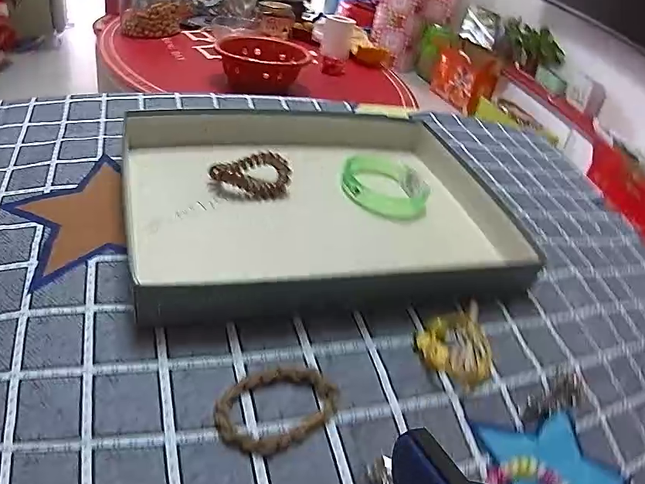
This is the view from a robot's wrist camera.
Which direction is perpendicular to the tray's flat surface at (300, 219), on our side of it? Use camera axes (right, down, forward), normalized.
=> x=0.22, y=-0.76, z=-0.61
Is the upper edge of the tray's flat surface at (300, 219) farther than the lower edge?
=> yes
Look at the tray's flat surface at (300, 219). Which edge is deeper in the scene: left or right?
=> right
